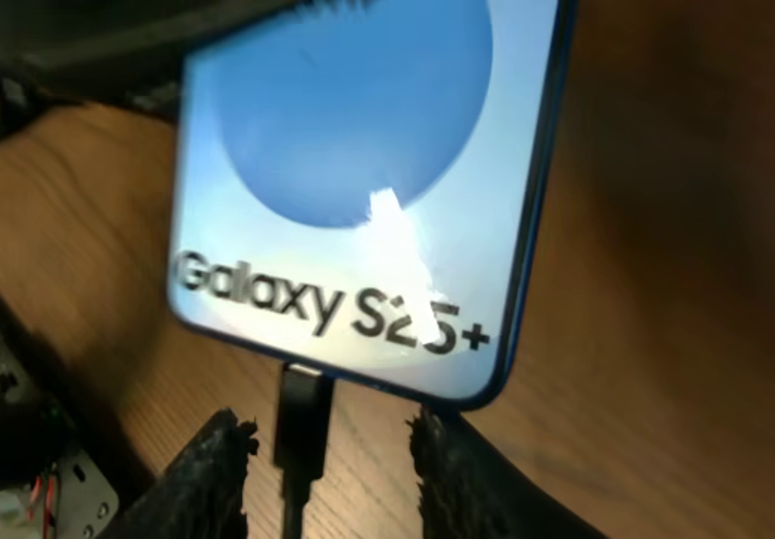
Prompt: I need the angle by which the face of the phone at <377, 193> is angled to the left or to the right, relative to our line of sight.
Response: left by 18°

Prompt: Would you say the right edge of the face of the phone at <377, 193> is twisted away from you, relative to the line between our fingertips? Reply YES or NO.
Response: NO

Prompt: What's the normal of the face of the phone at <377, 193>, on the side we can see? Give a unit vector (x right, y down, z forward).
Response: [-0.30, 0.07, -0.95]

